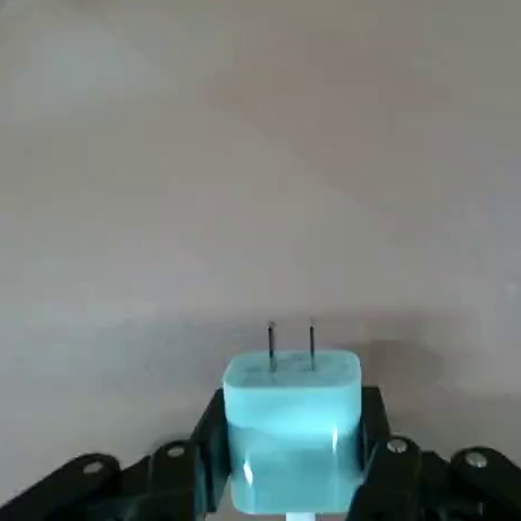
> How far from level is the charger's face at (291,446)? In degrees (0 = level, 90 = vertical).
20 deg
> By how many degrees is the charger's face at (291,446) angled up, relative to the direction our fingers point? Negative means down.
0
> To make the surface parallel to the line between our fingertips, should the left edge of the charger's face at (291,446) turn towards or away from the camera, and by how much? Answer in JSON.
{"turn": "away", "degrees": 2}
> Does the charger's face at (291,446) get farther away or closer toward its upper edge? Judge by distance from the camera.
closer
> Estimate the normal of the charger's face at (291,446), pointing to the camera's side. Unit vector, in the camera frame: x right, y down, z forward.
[-0.11, 0.14, -0.98]
